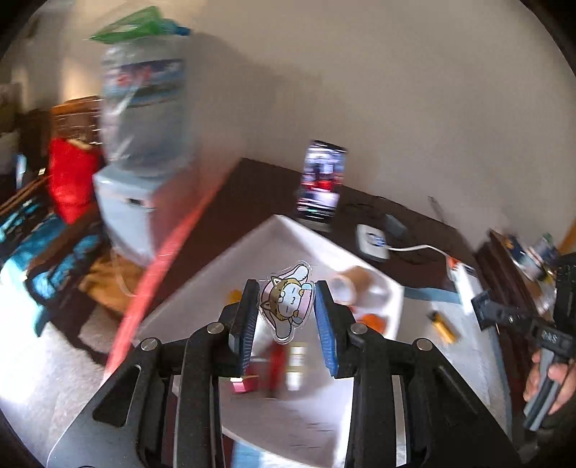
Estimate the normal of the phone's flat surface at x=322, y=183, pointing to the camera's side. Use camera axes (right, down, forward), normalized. [0.14, 0.23, -0.96]
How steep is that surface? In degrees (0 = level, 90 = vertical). 62 degrees
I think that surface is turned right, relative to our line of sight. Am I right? yes
